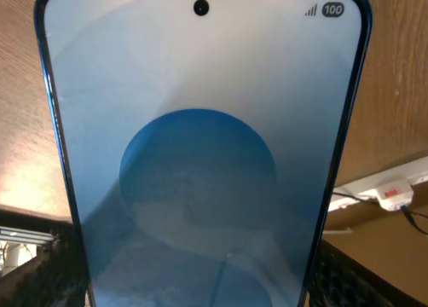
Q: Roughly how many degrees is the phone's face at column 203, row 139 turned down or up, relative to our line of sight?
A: 19 deg down.
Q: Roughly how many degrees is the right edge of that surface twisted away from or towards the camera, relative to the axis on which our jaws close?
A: 1 deg towards.
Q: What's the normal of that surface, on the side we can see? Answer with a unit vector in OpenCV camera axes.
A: x=0.02, y=0.37, z=-0.93
